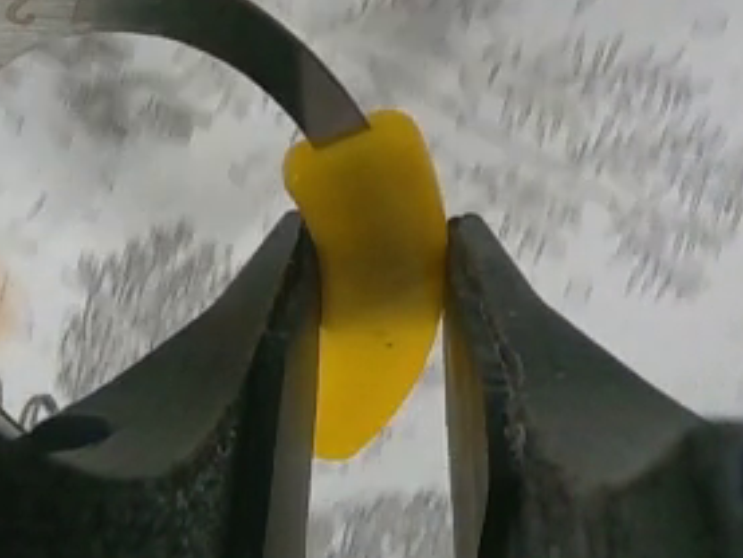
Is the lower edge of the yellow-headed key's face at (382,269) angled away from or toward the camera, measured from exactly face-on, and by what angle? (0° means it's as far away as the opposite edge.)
44 degrees away

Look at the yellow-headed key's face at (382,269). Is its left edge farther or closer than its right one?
closer

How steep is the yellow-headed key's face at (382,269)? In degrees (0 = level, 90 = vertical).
12 degrees

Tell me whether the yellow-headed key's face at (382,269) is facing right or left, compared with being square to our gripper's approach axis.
right

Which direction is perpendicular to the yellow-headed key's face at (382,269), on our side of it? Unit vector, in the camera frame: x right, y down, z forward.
(0.16, 0.69, -0.70)

